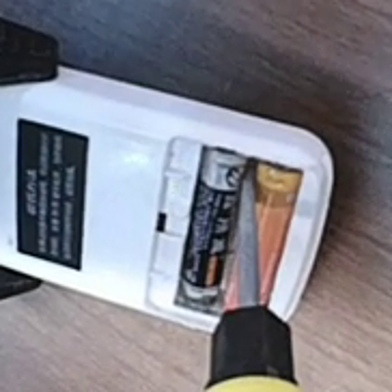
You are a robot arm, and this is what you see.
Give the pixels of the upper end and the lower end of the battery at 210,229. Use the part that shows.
222,150 and 198,309
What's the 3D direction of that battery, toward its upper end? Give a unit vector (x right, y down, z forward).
(0.12, -0.87, -0.47)
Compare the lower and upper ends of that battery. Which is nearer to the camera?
Upper
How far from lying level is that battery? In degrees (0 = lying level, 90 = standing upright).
20 degrees
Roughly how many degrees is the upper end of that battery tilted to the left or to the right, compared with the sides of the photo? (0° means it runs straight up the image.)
Right by 9 degrees
